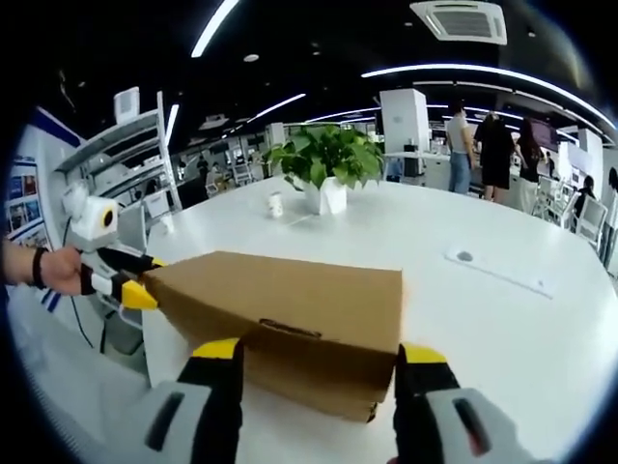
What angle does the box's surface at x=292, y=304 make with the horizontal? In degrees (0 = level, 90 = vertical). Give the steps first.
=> Normal (right, down, forward): (-0.04, -0.98, -0.19)
Up: (-0.14, -0.90, -0.40)
Result: 14°
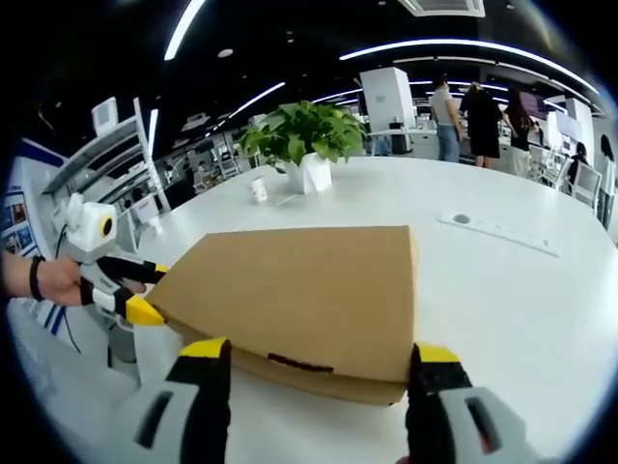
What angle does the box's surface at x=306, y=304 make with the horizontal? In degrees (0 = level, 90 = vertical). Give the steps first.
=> Normal (right, down, forward): (-0.24, -0.85, -0.47)
Up: (-0.23, -0.86, -0.46)
Result: 1°
